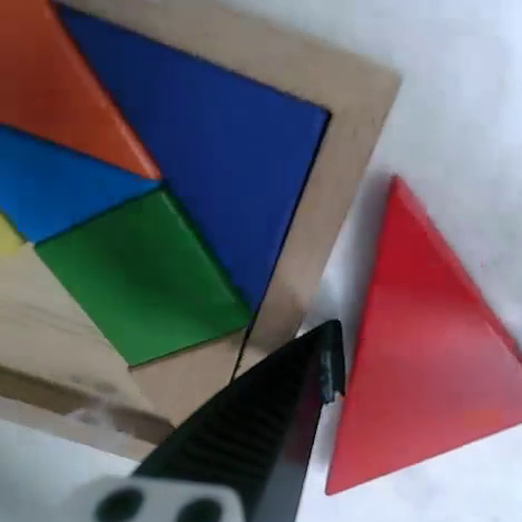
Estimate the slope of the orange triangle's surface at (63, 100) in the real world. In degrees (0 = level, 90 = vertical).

3 degrees

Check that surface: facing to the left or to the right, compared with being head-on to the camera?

left

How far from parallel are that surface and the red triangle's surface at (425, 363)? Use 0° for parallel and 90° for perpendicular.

2 degrees

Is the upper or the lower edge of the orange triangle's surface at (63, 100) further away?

the lower edge

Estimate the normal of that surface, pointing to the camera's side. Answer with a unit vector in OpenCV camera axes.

(-0.23, 0.43, -0.87)

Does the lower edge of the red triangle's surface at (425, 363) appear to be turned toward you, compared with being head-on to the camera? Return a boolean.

false

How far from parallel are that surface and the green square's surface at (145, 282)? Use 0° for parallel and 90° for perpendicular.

1 degree

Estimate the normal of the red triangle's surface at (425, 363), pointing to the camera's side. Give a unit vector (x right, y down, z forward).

(-0.25, 0.46, -0.85)

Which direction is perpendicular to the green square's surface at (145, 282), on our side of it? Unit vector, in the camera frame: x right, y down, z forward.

(-0.26, 0.47, -0.84)

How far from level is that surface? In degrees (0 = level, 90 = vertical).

2 degrees

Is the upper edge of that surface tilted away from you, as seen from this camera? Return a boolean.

false

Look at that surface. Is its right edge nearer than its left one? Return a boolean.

true

